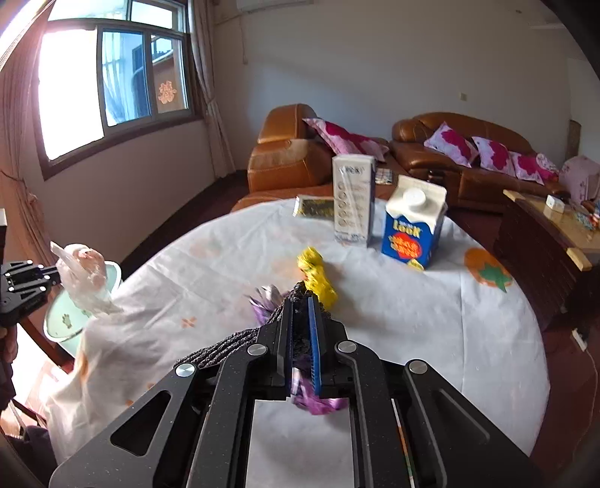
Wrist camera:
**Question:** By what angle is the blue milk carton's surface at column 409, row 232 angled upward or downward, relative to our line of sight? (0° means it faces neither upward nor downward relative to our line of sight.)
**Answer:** Down by 24°.

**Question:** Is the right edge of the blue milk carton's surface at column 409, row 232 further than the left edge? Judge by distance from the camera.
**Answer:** No.

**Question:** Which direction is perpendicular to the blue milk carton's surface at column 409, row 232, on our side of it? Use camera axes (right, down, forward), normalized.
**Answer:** (-0.70, 0.42, -0.58)

